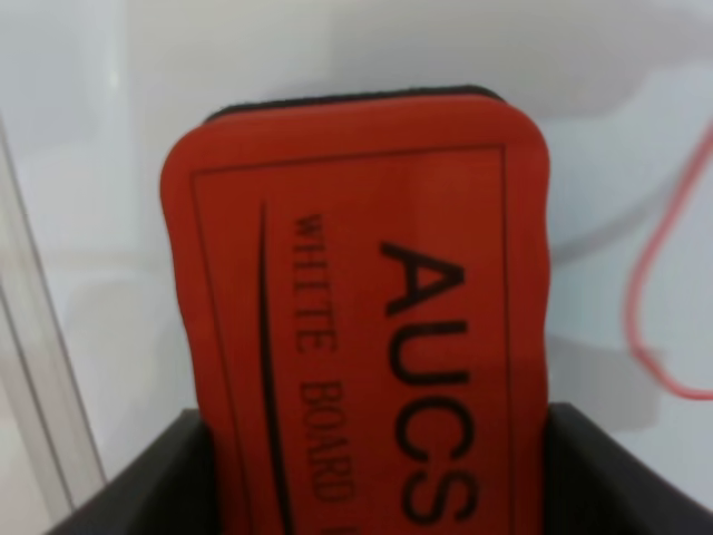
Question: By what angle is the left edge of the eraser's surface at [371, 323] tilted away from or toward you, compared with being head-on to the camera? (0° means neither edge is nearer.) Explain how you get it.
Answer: Normal (right, down, forward): (0.02, 0.26, -0.97)
Result: 2 degrees toward

